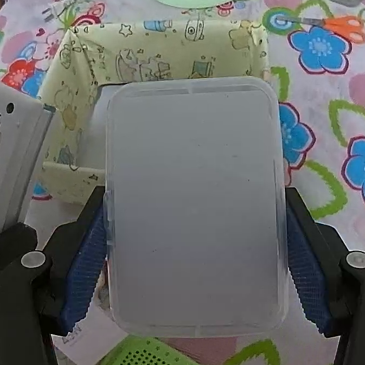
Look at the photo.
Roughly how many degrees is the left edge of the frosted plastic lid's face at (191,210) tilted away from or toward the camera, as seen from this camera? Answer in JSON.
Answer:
{"direction": "away", "degrees": 7}
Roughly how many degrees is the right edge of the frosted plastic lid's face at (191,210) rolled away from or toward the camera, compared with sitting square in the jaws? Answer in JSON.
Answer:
{"direction": "toward", "degrees": 6}
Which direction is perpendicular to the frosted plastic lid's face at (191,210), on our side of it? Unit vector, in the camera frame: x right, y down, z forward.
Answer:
[-0.14, -0.04, -0.99]
